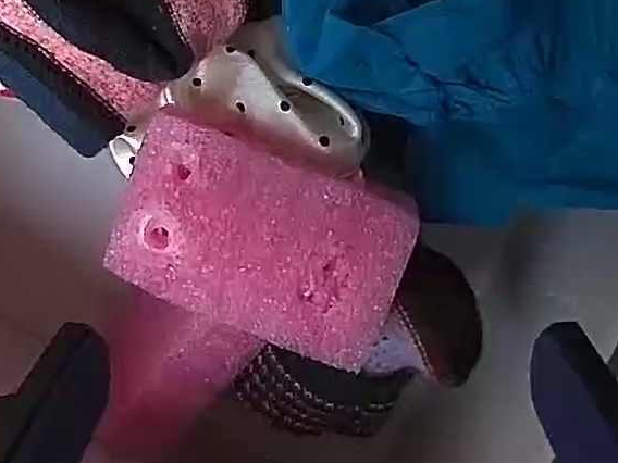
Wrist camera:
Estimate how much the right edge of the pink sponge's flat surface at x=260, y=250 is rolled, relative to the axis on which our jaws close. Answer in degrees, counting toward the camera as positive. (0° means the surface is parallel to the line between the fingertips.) -1
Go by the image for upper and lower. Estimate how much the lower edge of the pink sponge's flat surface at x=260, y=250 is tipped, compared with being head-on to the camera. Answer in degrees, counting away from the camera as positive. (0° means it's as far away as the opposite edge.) 13
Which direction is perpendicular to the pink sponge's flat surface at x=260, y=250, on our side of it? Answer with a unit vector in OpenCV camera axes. x=0.02, y=0.20, z=-0.98
